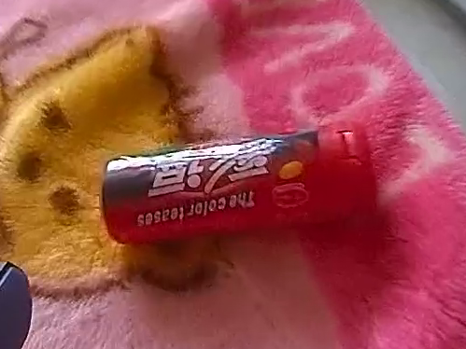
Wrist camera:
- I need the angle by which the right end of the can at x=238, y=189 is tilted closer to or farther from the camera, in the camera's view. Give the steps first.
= Ends: right x=376, y=169; left x=101, y=207
Axis, left to right (right, down, forward): x=0.98, y=-0.14, z=-0.12
Result: Closer to the camera by 7 deg.
